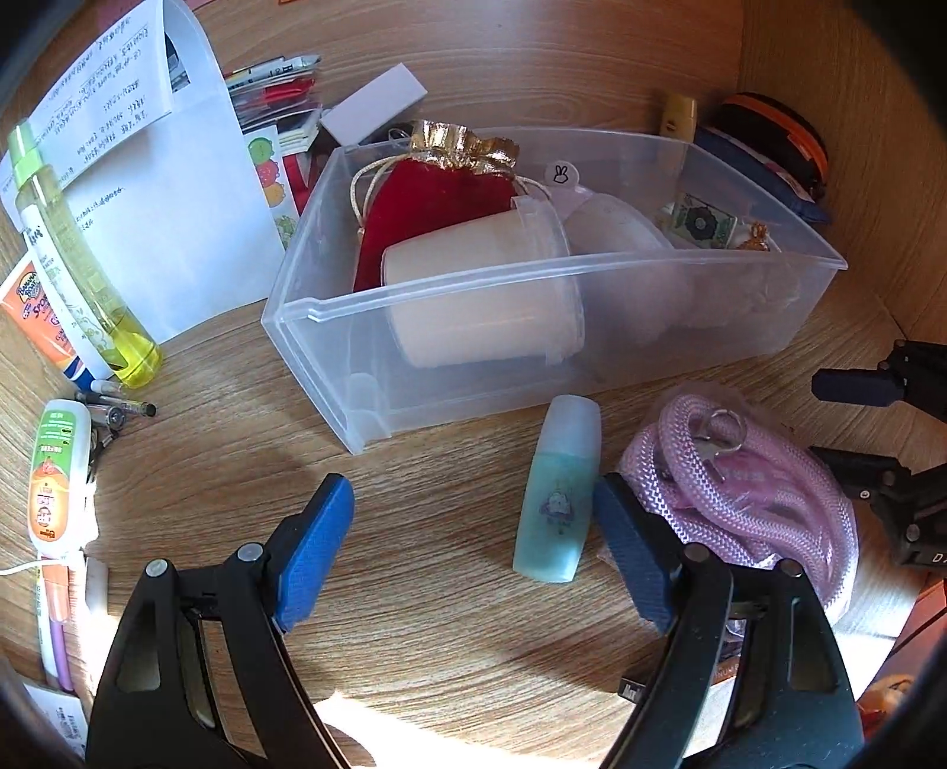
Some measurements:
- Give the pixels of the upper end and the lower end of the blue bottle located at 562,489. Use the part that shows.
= 575,395 and 543,581
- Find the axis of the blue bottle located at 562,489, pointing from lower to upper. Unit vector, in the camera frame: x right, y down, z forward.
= x=0.26, y=-0.80, z=0.54
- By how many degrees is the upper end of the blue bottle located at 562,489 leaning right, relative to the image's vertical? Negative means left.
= 10
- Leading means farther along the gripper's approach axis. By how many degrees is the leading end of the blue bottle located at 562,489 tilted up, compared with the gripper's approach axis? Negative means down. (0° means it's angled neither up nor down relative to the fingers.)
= 40
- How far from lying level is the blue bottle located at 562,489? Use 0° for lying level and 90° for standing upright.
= 1°
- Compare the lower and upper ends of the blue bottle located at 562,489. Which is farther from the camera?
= upper
